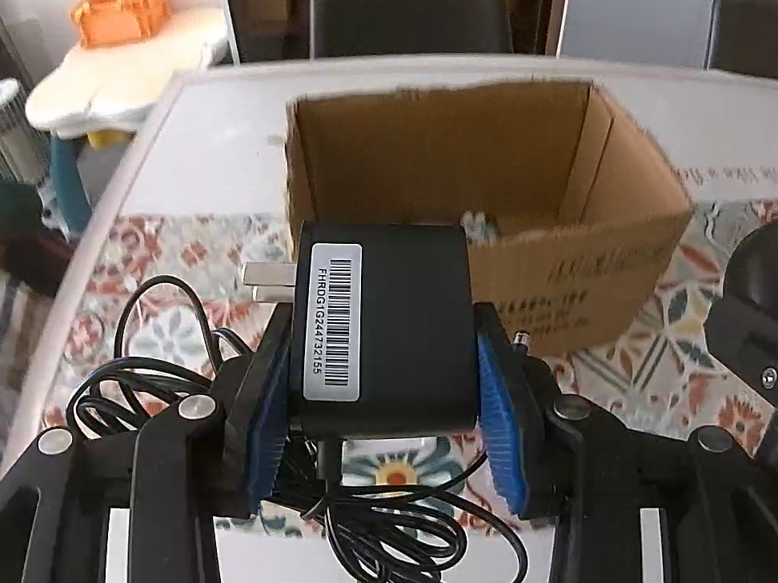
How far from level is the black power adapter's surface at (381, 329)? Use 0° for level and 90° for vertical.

13 degrees

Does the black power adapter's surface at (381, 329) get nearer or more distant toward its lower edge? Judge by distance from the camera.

nearer

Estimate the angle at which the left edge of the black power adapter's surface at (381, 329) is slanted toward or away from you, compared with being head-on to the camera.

toward me by 3 degrees

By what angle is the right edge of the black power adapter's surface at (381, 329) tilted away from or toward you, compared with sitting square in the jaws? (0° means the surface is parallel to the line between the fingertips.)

away from me by 2 degrees

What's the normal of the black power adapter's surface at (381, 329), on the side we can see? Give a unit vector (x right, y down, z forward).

[0.06, -0.38, -0.92]

